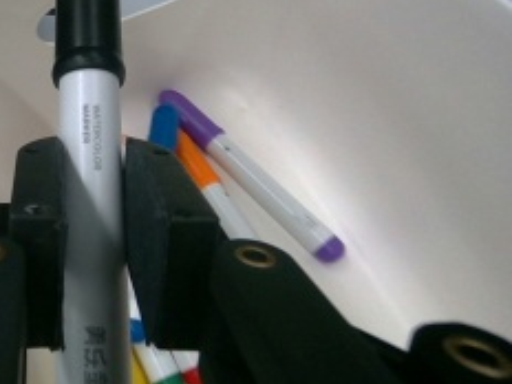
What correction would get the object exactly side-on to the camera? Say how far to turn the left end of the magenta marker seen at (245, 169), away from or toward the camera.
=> turn it 3 degrees toward the camera
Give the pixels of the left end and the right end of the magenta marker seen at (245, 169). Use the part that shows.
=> (164, 91) and (337, 259)
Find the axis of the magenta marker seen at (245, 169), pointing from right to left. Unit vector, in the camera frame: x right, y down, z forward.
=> x=-0.69, y=-0.72, z=0.00
